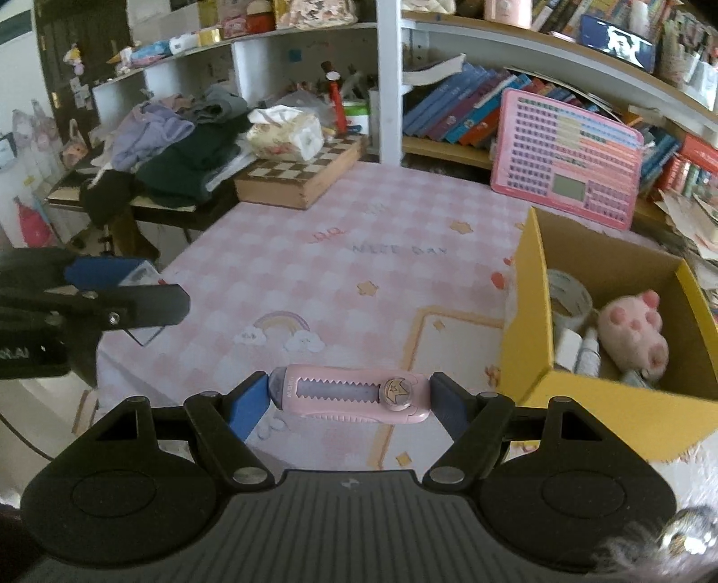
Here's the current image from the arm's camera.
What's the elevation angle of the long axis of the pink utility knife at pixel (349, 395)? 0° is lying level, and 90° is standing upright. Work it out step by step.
Ends: left (268, 387); right (430, 400)
Axis, right to left (right, down, forward): x=-0.99, y=-0.09, z=-0.05
Up: x=-0.01, y=-0.71, z=-0.70
Result: 6°
